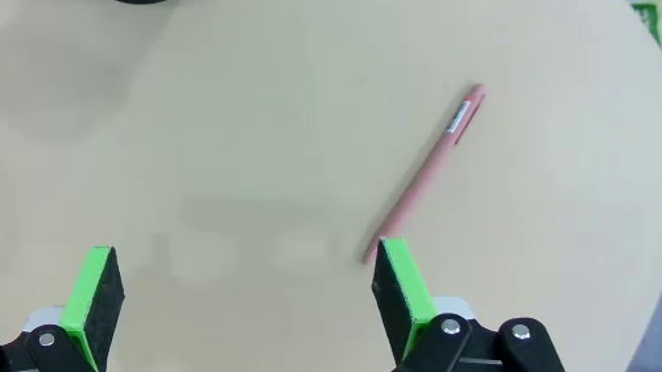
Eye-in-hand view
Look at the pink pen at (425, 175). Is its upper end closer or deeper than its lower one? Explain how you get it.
Ends: upper (482, 85); lower (363, 262)
Axis, lower to upper (right, down, forward): x=0.60, y=-0.78, z=0.20
Result: Deeper.
